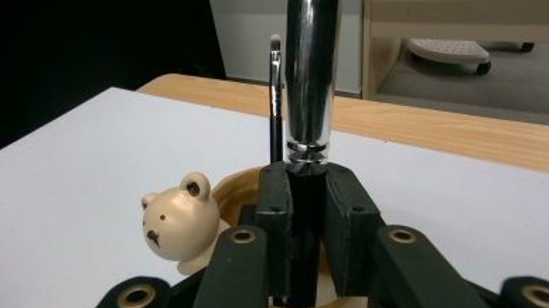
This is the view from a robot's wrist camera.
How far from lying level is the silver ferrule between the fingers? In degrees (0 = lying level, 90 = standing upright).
73 degrees.
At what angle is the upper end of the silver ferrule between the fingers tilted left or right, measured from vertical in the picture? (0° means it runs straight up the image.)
3 degrees right.
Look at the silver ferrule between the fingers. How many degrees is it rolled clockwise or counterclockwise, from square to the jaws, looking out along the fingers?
0 degrees.
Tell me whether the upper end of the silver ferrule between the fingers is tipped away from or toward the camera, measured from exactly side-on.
Toward.
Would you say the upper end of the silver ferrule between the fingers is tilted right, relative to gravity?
Yes.
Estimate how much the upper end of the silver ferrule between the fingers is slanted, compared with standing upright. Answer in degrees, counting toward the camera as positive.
-15
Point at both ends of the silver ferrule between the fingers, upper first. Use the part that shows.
(315, 0) and (305, 173)
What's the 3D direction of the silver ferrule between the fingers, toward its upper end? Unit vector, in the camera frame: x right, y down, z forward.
[0.01, -0.91, -0.40]
